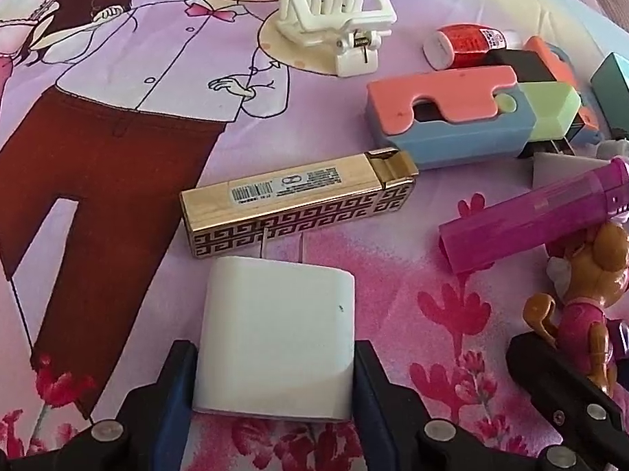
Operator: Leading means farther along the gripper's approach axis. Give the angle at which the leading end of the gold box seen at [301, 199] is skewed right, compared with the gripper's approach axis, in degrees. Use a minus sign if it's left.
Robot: 75
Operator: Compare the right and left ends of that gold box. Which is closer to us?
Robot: The left end.
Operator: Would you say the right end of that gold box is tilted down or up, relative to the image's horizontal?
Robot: Up.
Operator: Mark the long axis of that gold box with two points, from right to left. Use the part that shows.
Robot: [418, 172] and [185, 228]
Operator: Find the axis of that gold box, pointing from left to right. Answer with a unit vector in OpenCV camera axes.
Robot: [0.91, -0.25, 0.32]
